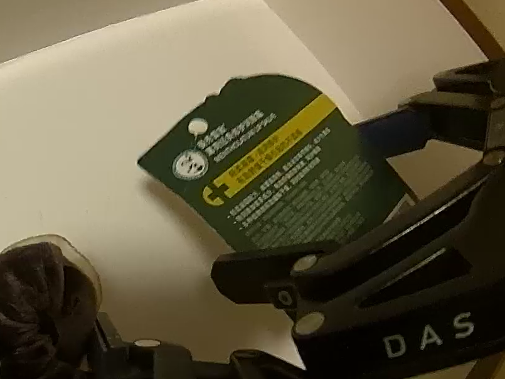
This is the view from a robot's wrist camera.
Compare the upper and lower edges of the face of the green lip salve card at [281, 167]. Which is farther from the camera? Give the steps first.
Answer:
Normal (right, down, forward): x=0.19, y=-0.53, z=-0.83
Result: Upper.
